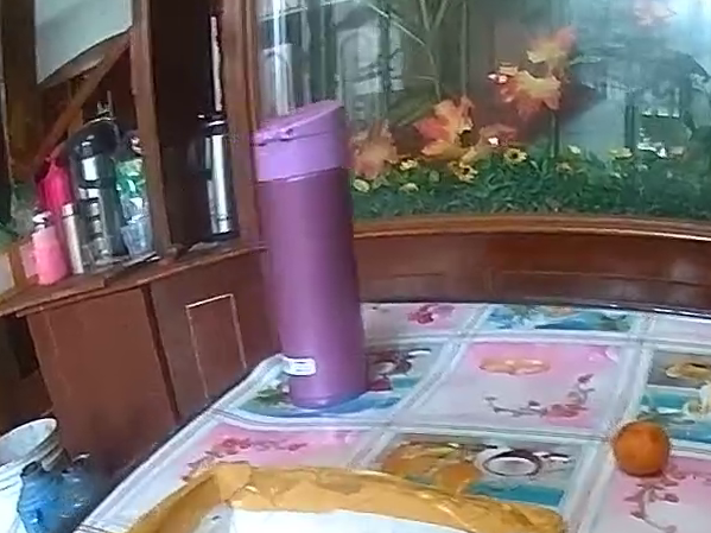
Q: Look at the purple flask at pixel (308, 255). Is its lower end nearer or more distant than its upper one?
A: More distant
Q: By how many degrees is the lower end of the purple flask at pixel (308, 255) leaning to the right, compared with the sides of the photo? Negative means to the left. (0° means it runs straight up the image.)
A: 7
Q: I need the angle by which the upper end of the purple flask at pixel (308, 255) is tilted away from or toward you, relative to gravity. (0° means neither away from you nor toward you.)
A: 0 degrees
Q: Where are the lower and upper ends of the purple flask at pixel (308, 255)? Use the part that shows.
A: (330, 405) and (295, 107)
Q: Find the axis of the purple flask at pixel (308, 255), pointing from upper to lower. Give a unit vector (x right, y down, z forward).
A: x=0.13, y=0.97, z=0.21
